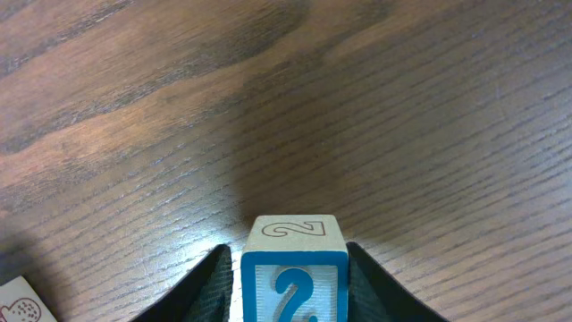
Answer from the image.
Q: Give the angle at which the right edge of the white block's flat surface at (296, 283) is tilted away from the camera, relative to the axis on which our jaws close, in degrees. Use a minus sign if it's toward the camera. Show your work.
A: Normal (right, down, forward): x=-0.02, y=0.09, z=-1.00
Line between the fingertips: x=1.00, y=0.01, z=0.00
Result: -1
